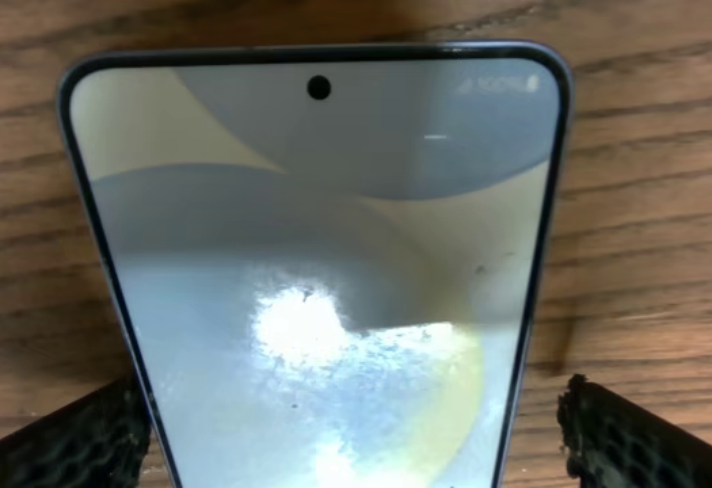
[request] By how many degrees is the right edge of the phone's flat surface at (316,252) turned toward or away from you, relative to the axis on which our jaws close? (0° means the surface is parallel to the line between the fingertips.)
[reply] 3 degrees away
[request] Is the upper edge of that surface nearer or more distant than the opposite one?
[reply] nearer
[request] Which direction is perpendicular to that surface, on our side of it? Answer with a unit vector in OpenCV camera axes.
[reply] (0.05, 0.43, -0.90)
